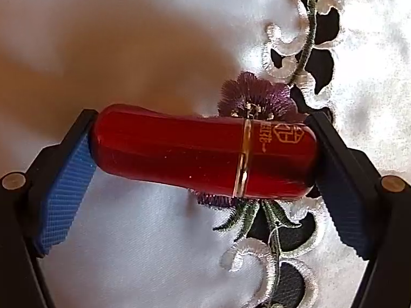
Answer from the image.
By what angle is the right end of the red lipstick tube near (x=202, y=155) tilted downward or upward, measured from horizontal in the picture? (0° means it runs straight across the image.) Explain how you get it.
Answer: Ends: right (x=317, y=162); left (x=89, y=137)
Result: 6 degrees down
